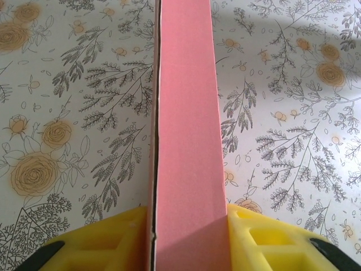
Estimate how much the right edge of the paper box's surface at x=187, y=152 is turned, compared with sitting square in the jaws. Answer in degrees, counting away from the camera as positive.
11
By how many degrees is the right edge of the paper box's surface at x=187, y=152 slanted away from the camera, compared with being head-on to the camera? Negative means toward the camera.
12
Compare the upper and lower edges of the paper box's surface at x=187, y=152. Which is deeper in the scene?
upper
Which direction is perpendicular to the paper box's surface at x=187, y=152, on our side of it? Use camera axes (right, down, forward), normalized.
[0.17, -0.36, -0.92]
